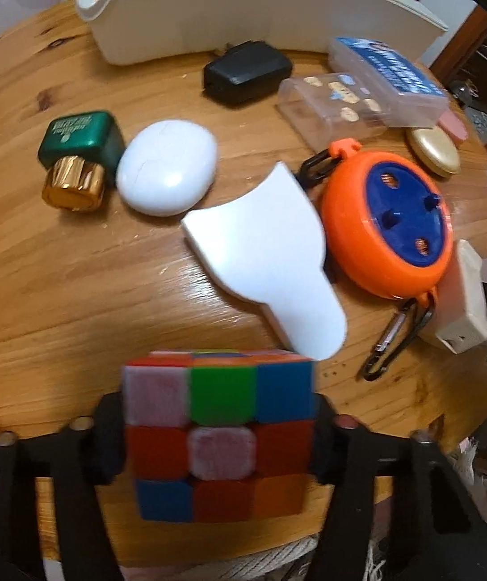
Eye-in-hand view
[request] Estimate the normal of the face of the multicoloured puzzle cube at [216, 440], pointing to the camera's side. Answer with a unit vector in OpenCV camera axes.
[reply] [0.14, -0.19, -0.97]
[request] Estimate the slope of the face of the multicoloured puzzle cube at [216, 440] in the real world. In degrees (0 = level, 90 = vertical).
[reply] 3 deg
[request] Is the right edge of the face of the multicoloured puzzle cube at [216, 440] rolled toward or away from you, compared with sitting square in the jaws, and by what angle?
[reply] away by 1 deg
